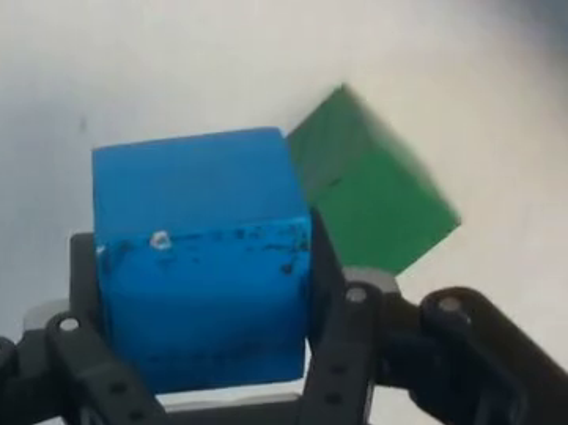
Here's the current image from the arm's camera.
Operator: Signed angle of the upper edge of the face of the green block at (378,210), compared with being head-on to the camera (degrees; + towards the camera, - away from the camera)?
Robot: 32
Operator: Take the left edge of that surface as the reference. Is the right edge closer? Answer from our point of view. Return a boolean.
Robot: False
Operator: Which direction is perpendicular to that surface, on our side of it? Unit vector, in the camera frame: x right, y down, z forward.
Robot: (0.14, 0.51, -0.85)
